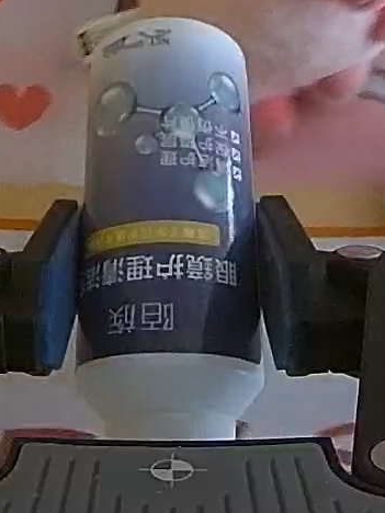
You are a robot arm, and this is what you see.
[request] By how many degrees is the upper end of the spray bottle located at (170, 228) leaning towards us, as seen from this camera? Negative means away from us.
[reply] -22
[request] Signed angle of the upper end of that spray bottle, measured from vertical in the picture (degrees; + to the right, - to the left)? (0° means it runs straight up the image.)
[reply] -1
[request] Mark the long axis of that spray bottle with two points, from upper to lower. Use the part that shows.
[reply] (167, 13) and (172, 441)
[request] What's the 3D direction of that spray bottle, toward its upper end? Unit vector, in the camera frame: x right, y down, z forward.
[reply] x=-0.02, y=-0.95, z=0.32
